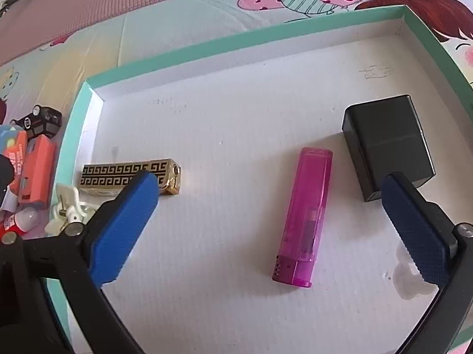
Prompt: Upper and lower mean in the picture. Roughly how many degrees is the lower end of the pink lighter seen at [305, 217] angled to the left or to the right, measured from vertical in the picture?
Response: Left by 11°

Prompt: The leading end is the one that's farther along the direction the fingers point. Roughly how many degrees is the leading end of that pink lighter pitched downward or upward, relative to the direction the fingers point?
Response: Up by 39°

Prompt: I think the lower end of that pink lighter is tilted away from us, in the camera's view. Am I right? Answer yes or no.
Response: No

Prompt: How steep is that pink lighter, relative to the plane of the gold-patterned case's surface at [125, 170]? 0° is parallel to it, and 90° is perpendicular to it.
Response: 1°

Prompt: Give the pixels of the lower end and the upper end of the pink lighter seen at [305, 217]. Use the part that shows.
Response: [290, 285] and [317, 147]

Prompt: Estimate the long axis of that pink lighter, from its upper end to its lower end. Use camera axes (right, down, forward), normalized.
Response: x=-0.28, y=0.92, z=-0.29

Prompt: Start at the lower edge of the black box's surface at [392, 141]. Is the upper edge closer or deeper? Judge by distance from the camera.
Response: Deeper

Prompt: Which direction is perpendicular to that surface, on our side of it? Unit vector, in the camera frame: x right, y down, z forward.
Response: x=-0.25, y=-0.23, z=-0.94

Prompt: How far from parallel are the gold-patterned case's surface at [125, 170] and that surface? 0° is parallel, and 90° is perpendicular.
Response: 6°

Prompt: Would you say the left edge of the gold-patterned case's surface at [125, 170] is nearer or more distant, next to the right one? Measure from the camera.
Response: More distant

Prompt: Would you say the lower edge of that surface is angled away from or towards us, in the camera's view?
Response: Towards

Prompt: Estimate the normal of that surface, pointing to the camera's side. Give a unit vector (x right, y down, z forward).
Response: x=-0.26, y=-0.34, z=-0.90

